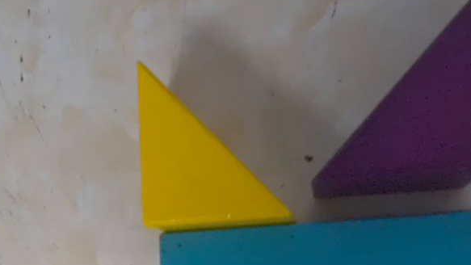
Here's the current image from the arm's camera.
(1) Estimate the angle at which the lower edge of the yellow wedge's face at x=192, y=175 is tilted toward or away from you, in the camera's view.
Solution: Toward by 11 deg.
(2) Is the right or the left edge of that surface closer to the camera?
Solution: Right.
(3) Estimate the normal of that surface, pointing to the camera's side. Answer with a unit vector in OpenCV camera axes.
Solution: (-0.16, -0.25, -0.96)
